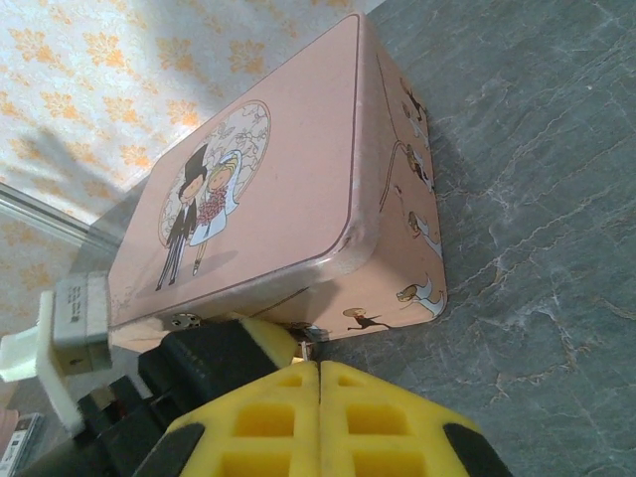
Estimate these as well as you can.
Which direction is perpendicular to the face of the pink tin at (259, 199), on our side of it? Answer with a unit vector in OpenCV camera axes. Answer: x=-0.64, y=-0.44, z=-0.62
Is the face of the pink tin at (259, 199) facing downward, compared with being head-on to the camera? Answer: no
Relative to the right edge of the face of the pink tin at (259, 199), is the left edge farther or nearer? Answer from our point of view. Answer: farther
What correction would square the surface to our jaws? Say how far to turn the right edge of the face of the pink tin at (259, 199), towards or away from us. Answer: turn it 40° away from us
